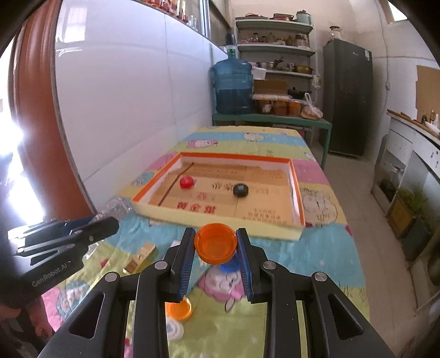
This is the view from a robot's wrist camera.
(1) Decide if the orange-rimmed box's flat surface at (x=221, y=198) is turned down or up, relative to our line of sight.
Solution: Up
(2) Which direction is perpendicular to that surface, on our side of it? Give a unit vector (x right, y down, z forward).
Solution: [-0.06, -0.84, -0.54]
